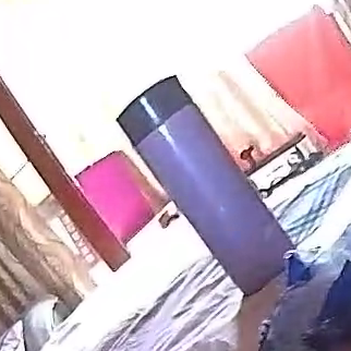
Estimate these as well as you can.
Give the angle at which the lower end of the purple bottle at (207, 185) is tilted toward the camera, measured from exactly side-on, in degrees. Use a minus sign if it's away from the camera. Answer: -3
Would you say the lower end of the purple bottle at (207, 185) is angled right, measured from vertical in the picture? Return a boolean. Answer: True
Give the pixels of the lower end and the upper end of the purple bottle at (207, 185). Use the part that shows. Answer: (274, 278) and (143, 92)
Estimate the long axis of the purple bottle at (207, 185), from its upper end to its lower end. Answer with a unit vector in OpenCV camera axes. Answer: x=0.60, y=0.80, z=0.01
